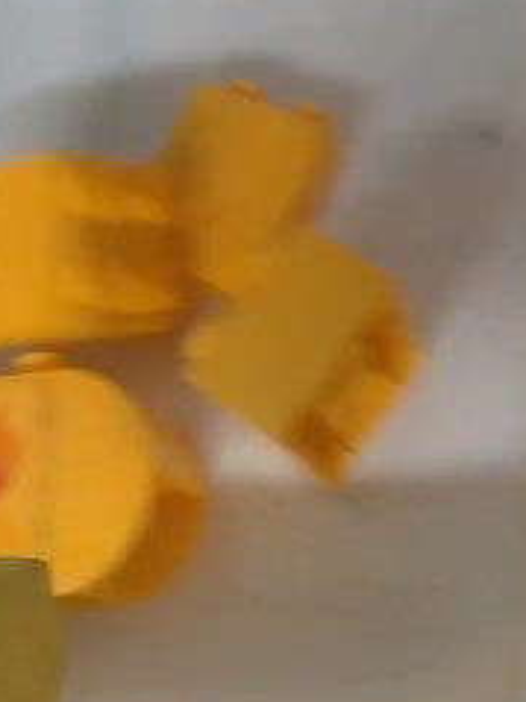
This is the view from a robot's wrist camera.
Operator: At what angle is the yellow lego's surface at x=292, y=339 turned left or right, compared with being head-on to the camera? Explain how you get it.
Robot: Normal (right, down, forward): x=-0.24, y=-0.26, z=-0.94
Result: left by 13°
